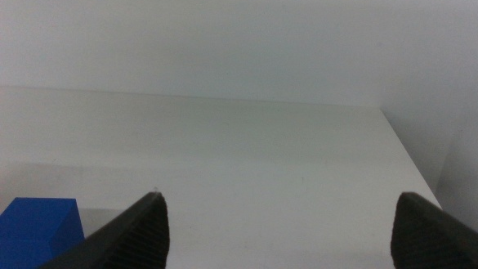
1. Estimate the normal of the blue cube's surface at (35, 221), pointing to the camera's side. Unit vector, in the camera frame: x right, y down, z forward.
x=0.06, y=-0.88, z=-0.47
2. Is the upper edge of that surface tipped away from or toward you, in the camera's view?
Away
